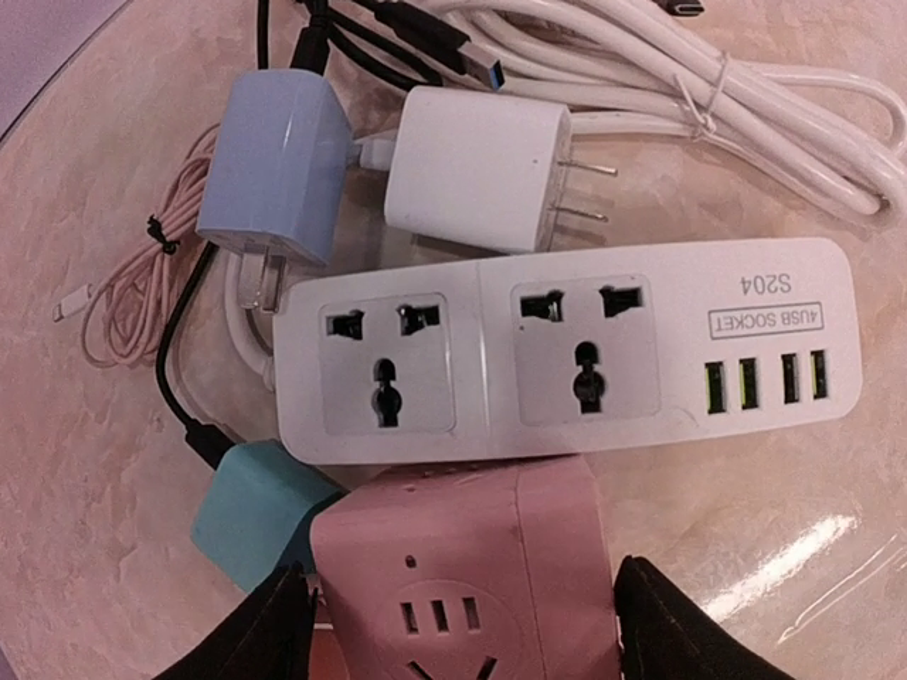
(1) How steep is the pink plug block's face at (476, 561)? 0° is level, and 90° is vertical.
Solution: 3°
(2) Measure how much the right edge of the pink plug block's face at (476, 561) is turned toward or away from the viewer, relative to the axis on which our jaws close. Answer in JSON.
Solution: {"direction": "toward", "degrees": 6}
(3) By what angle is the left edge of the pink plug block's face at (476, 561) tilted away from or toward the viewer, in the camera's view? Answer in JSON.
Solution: {"direction": "away", "degrees": 4}
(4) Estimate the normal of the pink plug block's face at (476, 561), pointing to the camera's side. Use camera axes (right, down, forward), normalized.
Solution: x=-0.11, y=-0.07, z=-0.99
